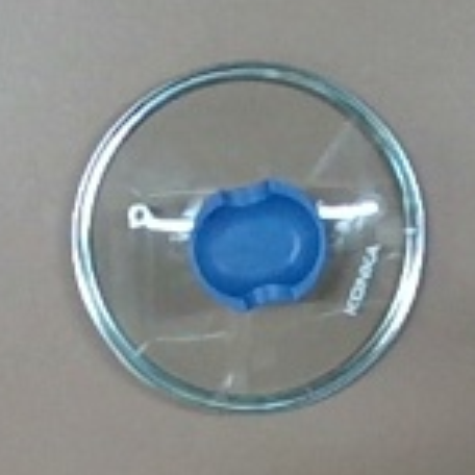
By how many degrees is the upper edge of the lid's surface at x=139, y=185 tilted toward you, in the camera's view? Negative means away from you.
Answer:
0
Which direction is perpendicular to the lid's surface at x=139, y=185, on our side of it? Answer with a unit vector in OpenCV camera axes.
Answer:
x=0.05, y=0.04, z=-1.00
